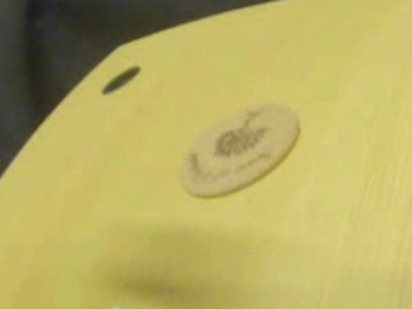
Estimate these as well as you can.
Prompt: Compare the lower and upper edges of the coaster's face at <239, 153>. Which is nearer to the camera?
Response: Lower.

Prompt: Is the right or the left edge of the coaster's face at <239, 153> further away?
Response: Left.

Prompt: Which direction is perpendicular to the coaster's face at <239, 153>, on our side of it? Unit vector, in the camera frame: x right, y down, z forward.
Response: x=-0.47, y=-0.70, z=-0.54

